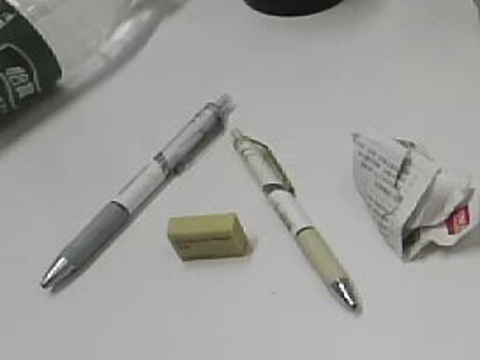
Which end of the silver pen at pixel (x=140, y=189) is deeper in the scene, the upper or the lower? upper
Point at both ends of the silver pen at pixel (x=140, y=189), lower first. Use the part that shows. (x=43, y=287) and (x=231, y=98)
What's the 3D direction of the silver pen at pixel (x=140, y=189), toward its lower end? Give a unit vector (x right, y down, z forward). x=-0.58, y=0.68, z=-0.44
